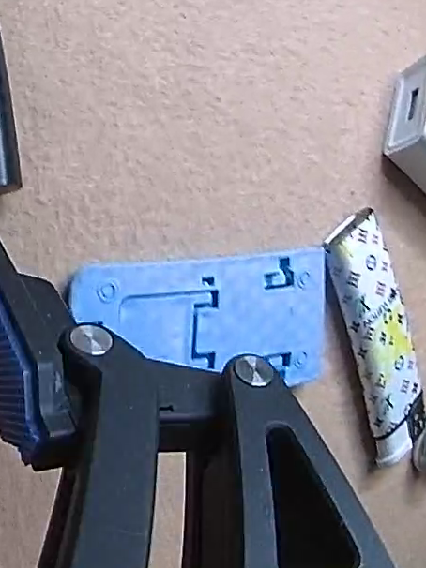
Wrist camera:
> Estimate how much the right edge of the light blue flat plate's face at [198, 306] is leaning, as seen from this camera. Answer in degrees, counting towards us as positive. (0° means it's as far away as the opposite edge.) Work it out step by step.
Normal (right, down, forward): x=0.44, y=0.00, z=-0.90
Result: -25
